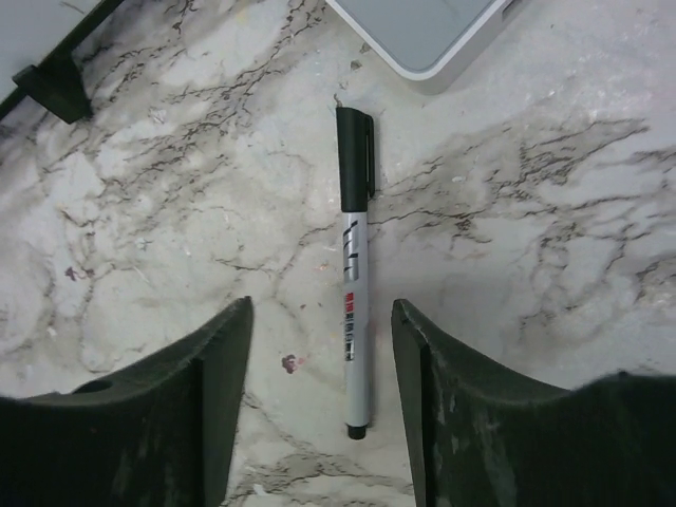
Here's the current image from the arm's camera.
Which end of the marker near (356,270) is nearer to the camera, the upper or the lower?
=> Upper.
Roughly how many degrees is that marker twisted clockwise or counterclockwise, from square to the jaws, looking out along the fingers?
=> 0 degrees.
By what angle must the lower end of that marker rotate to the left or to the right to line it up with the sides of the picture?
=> 0 degrees.
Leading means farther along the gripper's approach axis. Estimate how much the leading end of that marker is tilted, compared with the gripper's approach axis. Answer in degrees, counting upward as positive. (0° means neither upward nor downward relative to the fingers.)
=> 48
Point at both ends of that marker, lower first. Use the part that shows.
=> (357,438) and (355,106)
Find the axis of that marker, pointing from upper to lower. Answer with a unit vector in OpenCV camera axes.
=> (0.01, 0.99, 0.13)
